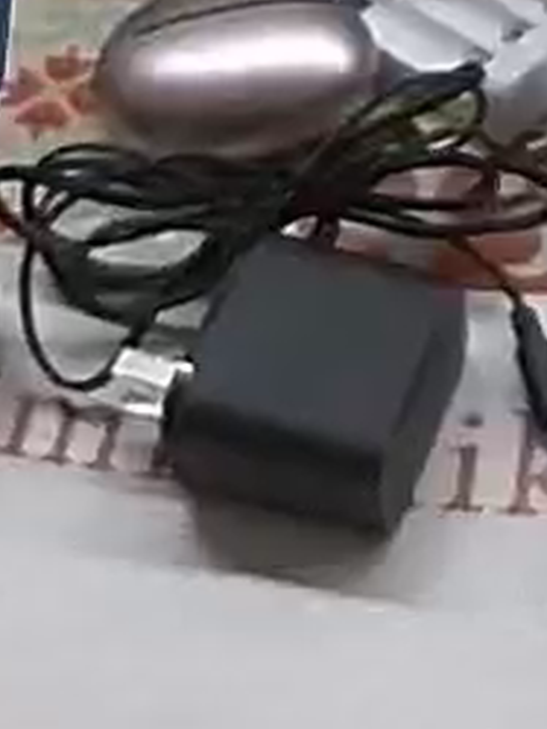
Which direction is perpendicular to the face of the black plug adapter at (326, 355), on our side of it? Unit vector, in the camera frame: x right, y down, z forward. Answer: [-0.07, -0.59, -0.80]
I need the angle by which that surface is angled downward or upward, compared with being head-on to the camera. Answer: 37 degrees up
